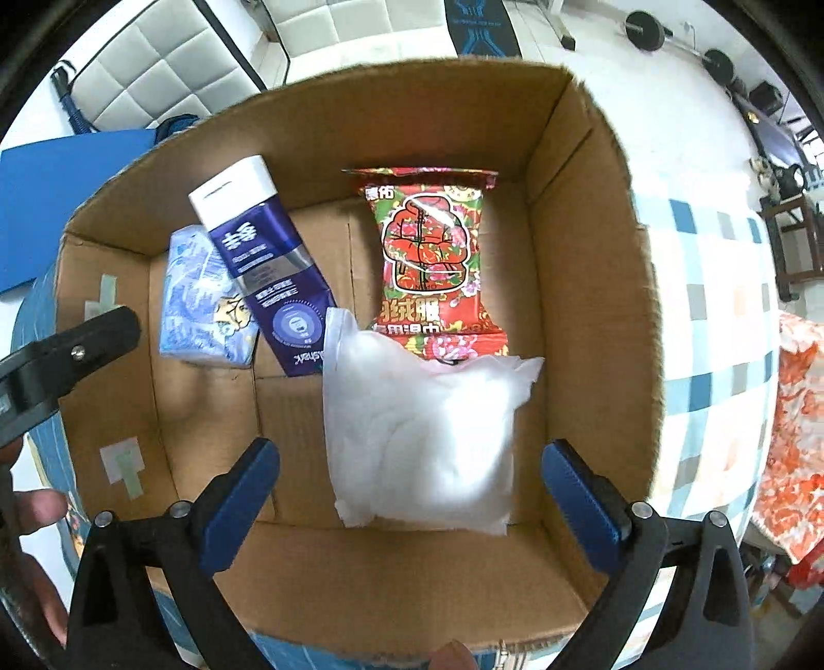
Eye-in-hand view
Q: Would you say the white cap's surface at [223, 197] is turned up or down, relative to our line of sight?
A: down
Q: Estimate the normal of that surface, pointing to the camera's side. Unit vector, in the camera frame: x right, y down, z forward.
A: [0.02, 0.52, -0.86]
